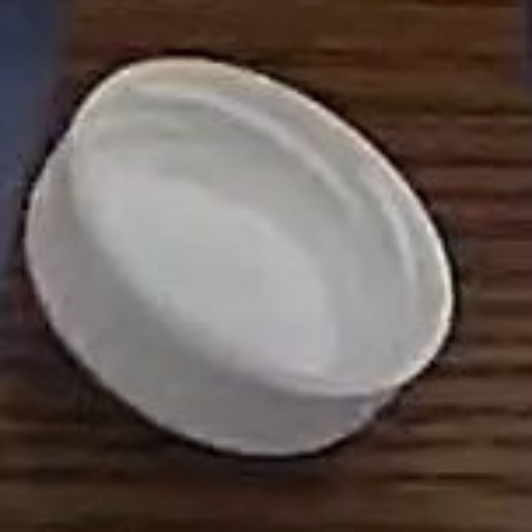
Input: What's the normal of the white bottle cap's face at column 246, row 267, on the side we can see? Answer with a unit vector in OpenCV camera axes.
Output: (0.35, -0.42, -0.84)
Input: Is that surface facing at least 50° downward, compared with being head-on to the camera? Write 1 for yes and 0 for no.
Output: 0
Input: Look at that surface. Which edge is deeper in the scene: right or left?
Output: the right edge
